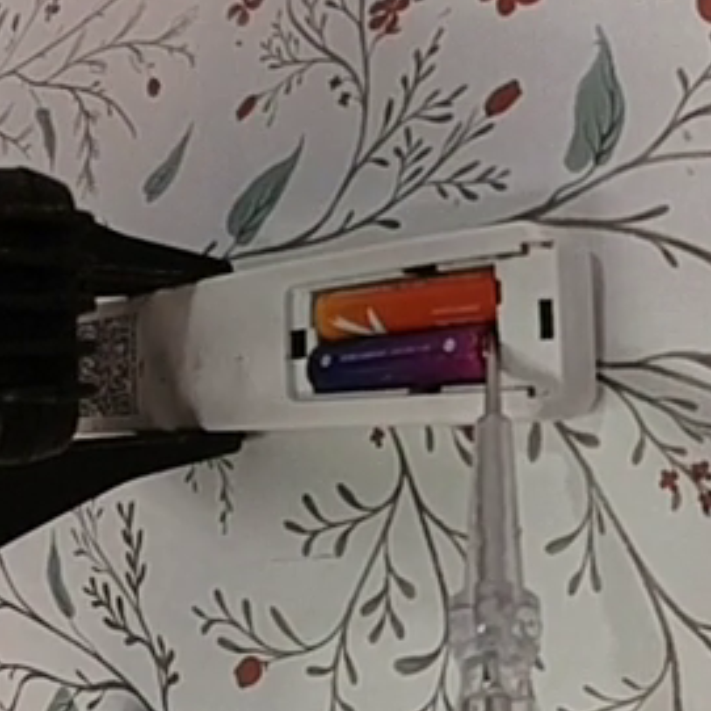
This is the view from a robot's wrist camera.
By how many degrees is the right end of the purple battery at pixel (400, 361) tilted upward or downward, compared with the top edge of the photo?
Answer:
6 degrees upward
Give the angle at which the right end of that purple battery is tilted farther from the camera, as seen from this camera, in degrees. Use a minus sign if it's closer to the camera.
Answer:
-35
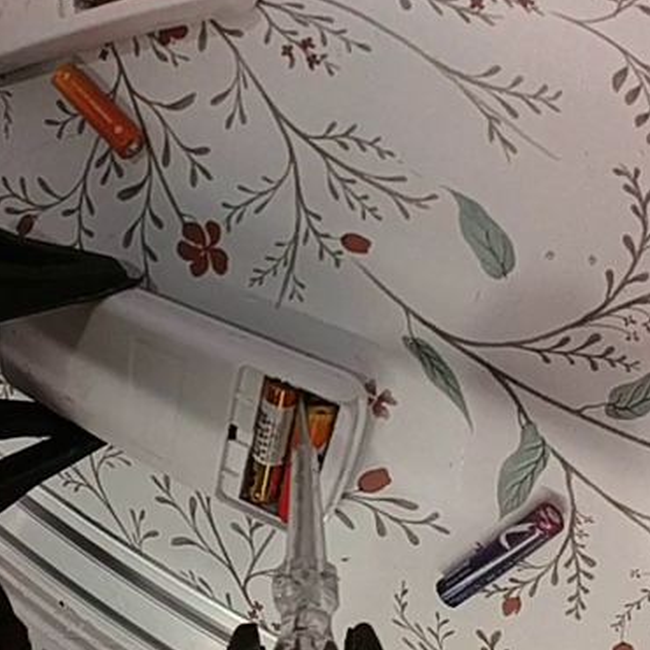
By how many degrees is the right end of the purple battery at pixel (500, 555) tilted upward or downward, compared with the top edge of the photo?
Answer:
35 degrees upward
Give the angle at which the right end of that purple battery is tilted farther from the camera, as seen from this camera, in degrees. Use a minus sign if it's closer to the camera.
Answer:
-22
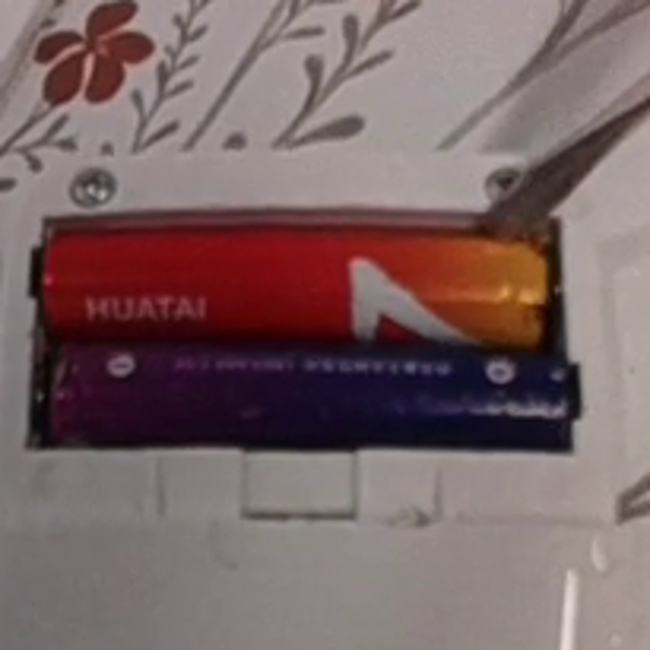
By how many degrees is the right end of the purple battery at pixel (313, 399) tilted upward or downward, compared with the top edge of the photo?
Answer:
0 degrees
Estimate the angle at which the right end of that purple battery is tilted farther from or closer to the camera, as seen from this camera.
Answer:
1 degree closer to the camera
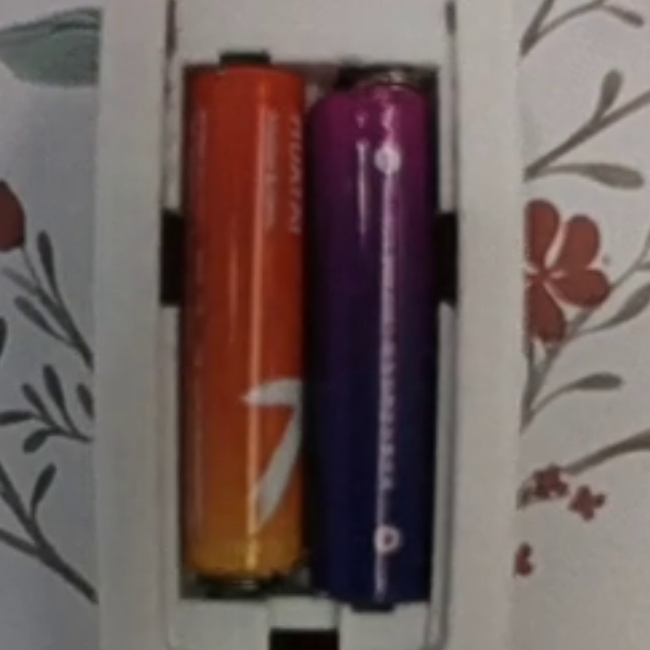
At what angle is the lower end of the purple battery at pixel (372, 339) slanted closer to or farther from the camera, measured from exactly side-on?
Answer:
1 degree farther from the camera
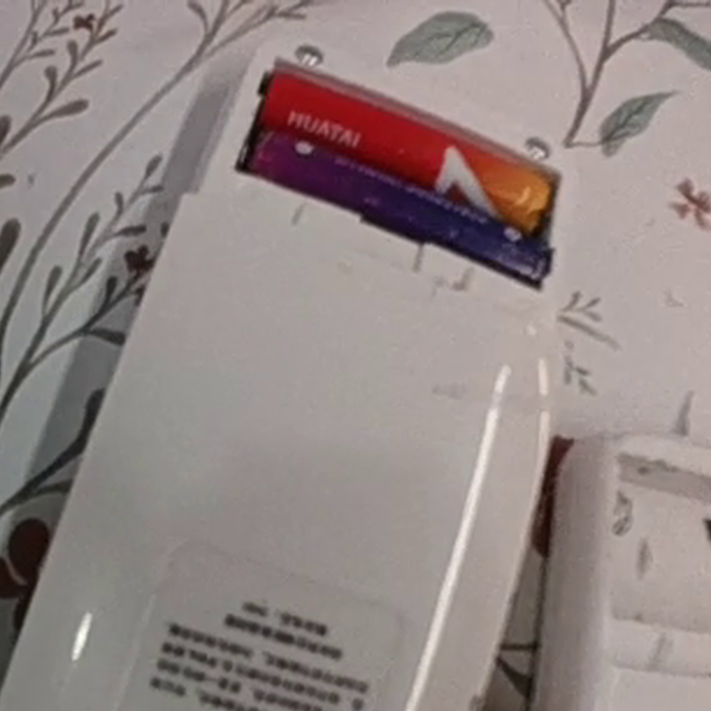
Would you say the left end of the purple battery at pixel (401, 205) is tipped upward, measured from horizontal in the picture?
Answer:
Yes
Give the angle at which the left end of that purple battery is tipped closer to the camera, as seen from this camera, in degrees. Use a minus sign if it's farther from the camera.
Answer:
7
